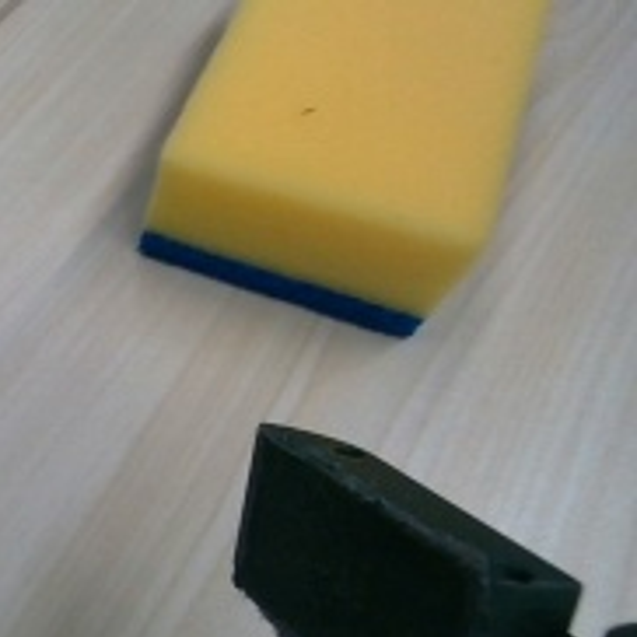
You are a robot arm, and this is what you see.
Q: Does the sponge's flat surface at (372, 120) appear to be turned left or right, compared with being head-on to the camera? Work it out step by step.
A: Normal (right, down, forward): (0.34, -0.57, -0.75)
Result: Right.
